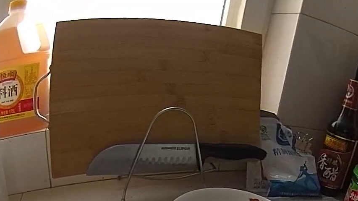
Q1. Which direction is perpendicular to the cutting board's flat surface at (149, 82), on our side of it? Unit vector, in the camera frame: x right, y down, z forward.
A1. [0.32, -0.14, -0.94]

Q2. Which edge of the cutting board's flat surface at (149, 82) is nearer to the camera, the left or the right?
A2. left

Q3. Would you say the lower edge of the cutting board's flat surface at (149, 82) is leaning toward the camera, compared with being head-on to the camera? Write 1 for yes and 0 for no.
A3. 1

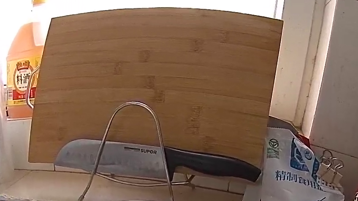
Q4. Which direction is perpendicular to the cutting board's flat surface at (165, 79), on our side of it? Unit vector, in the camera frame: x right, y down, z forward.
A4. [-0.17, -0.19, -0.97]

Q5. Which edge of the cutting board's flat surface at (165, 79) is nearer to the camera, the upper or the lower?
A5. lower

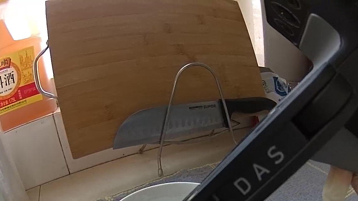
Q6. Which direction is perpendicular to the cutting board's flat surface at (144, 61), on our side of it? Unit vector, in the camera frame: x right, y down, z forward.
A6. [0.45, -0.21, -0.87]

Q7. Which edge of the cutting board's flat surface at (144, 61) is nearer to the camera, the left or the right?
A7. left

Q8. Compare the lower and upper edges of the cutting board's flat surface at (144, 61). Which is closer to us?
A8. lower

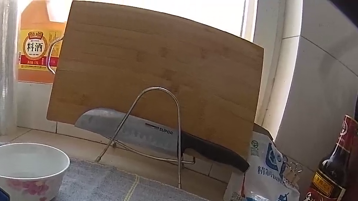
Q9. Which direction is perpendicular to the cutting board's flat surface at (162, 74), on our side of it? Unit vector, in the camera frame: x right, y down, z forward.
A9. [0.13, -0.19, -0.97]

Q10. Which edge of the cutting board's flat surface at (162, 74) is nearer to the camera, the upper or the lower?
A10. lower

